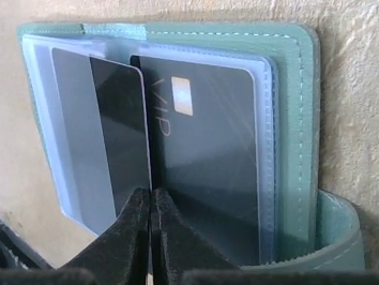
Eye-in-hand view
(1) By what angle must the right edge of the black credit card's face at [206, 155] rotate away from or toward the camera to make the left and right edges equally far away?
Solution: turn it 46° away from the camera
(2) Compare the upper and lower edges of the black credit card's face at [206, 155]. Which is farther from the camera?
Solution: lower
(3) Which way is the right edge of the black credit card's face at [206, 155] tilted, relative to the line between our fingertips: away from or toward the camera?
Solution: toward
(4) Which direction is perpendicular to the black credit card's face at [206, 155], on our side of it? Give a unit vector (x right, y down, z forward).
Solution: [-0.71, 0.30, -0.64]
